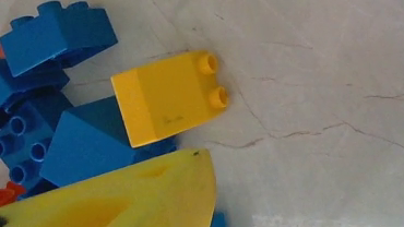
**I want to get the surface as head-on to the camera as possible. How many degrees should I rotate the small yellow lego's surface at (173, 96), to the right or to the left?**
Turn it left by 10°

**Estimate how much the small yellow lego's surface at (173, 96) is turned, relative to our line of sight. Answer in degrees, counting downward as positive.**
-3

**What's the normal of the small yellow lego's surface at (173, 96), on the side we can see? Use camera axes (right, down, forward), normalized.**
[0.23, -0.02, -0.97]

